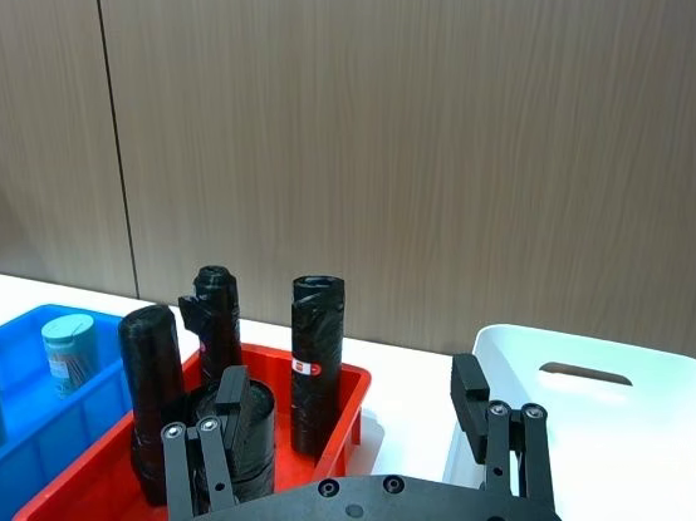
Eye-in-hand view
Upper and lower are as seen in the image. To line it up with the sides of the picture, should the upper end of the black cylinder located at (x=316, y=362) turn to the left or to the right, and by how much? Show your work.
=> Ends: upper (x=319, y=276); lower (x=312, y=456)
Result: Turn it 2° to the left
